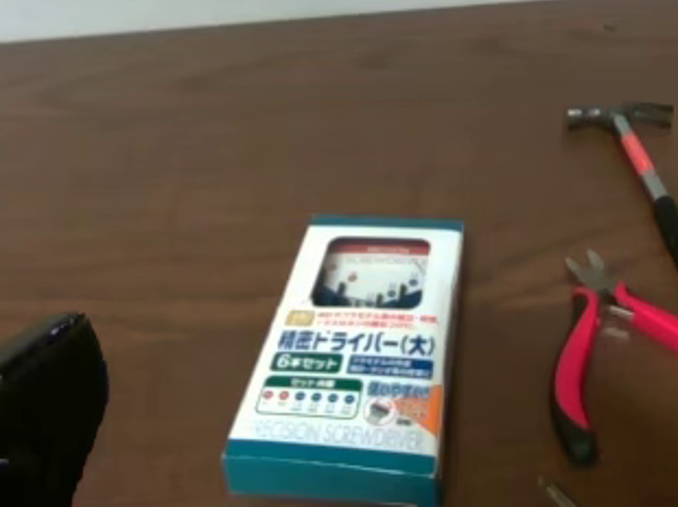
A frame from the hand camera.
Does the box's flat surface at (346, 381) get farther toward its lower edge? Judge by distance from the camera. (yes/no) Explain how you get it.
Normal (right, down, forward): [-0.14, -0.73, -0.67]
Result: No
